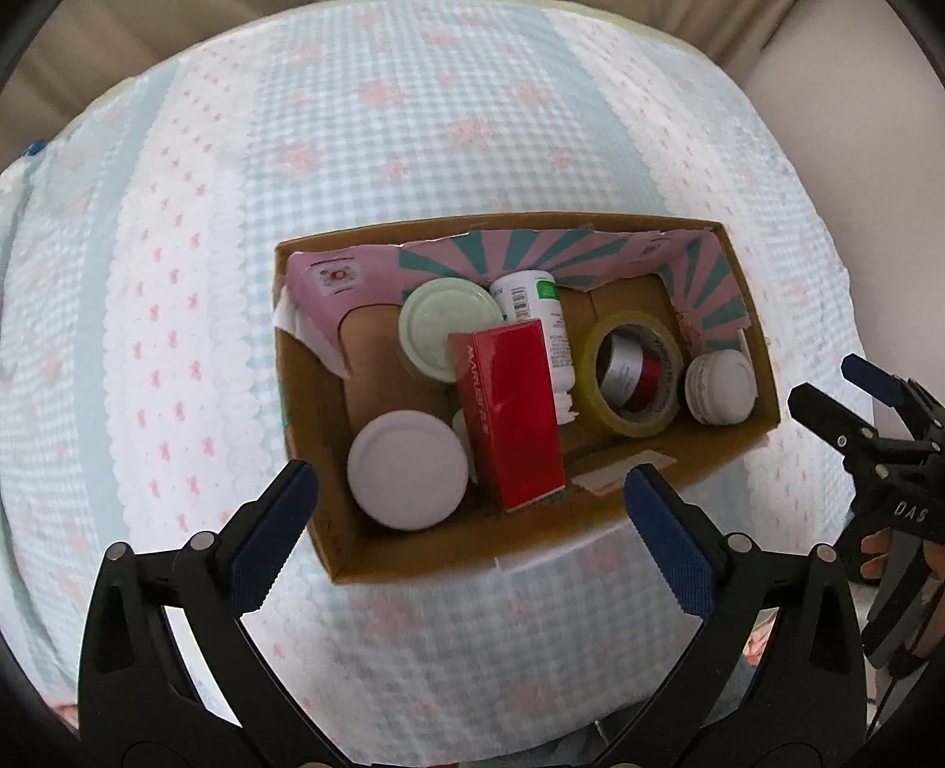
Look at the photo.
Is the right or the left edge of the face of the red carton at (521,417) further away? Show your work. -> Normal (right, down, forward): (0.30, 0.11, -0.95)
Result: Right.
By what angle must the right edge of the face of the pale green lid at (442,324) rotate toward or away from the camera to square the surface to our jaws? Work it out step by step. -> Normal (right, down, forward): (0.18, -0.11, -0.98)
Line between the fingertips: (1.00, 0.01, 0.01)
Result: Turn it 10 degrees toward the camera.
